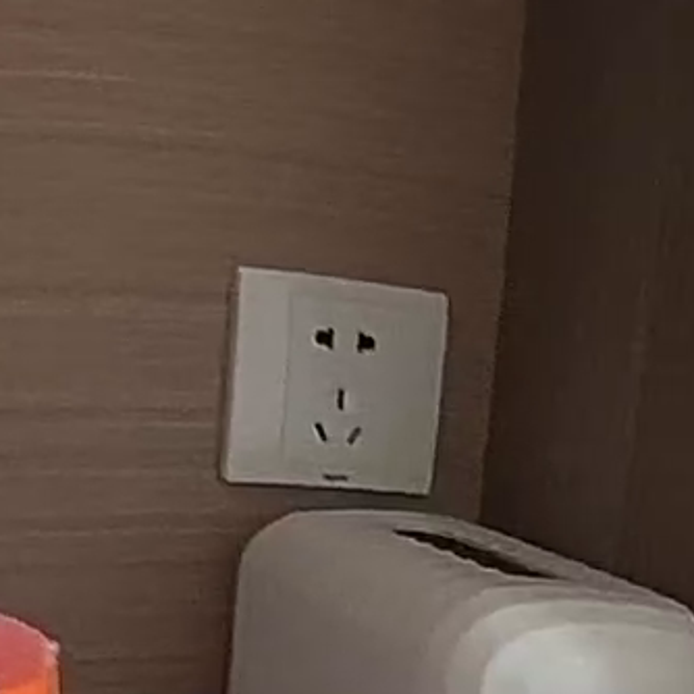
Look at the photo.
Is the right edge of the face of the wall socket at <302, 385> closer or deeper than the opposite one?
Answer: Deeper.
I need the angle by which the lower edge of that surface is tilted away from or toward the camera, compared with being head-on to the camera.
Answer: 3 degrees away from the camera.
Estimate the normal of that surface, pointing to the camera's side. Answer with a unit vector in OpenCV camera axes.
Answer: x=0.44, y=0.02, z=-0.90
